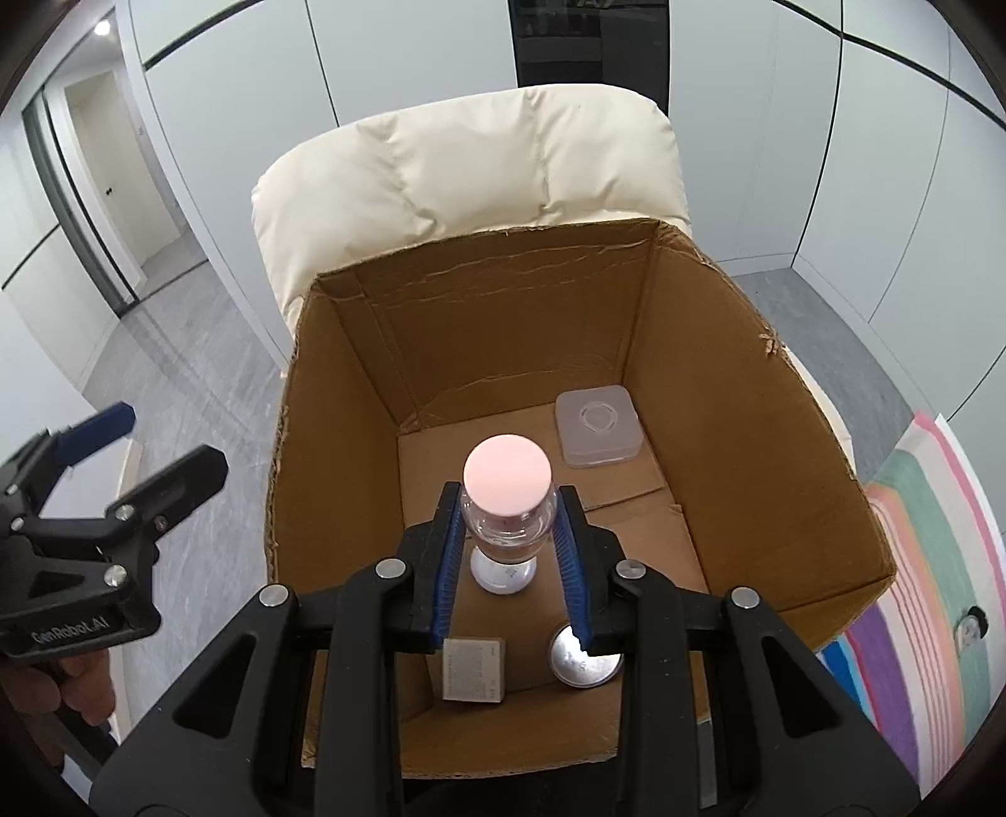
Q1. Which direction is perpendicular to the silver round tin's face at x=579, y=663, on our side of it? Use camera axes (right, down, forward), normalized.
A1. (-0.18, -0.50, -0.85)

